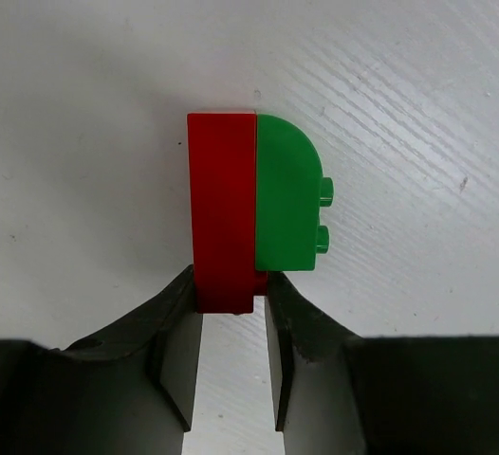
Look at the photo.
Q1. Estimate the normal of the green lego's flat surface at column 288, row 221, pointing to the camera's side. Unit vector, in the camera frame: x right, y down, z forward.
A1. x=0.04, y=0.29, z=-0.96

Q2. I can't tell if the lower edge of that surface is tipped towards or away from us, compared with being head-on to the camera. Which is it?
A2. Away from us.

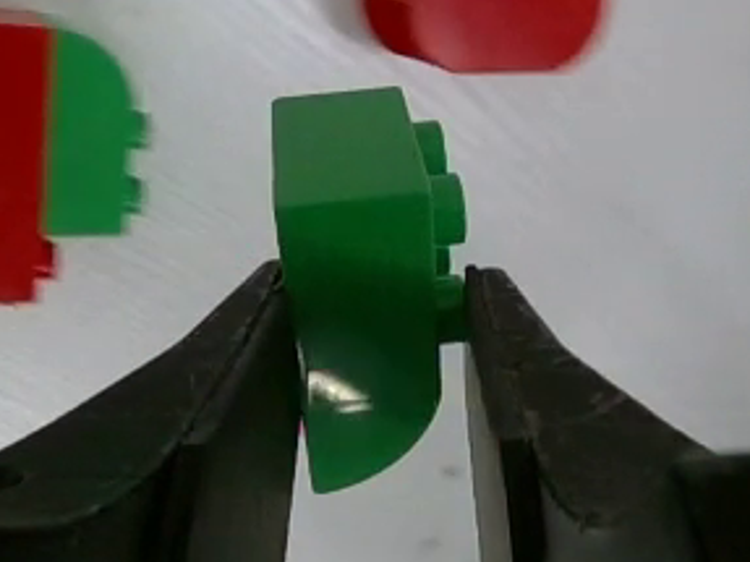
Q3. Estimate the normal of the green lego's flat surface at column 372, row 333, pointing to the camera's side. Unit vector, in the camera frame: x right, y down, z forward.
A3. x=0.08, y=0.53, z=-0.84

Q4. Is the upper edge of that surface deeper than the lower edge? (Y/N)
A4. N

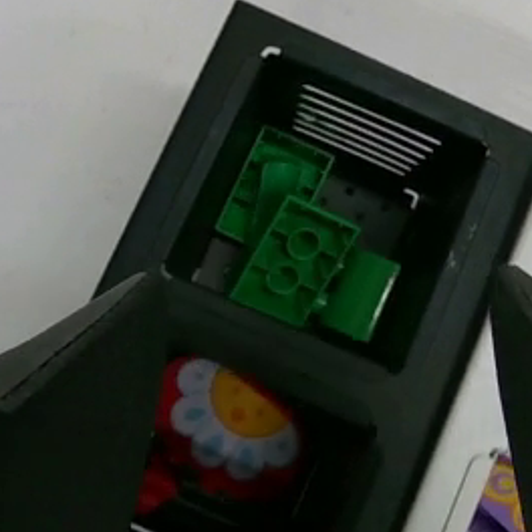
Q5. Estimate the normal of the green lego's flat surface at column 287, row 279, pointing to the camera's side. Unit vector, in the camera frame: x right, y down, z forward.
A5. x=-0.06, y=0.18, z=-0.98

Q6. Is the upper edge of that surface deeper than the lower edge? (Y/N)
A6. N

